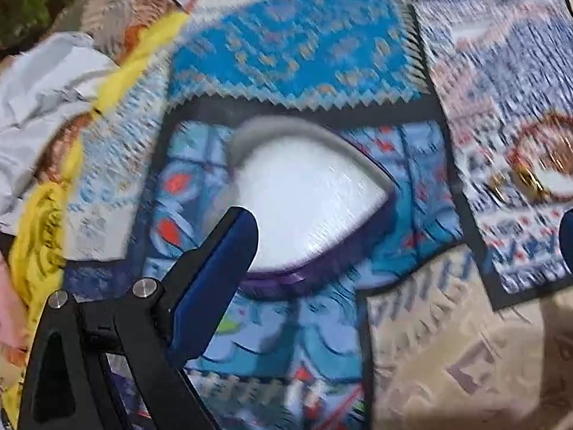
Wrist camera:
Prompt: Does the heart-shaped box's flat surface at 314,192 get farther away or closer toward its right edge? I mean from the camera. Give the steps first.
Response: Normal (right, down, forward): x=-0.29, y=-0.49, z=-0.82
Result: Closer.

